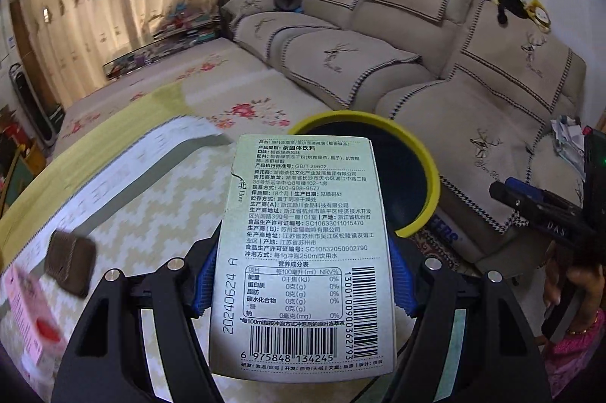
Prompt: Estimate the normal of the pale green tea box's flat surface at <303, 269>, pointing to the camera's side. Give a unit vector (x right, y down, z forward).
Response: [0.02, -0.48, -0.88]

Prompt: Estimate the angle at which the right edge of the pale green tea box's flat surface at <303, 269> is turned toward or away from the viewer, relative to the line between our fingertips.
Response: 0 degrees.

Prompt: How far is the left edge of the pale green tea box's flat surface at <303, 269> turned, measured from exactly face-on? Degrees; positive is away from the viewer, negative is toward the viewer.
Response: -1

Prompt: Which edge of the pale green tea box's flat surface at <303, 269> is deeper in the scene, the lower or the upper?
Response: The upper edge.

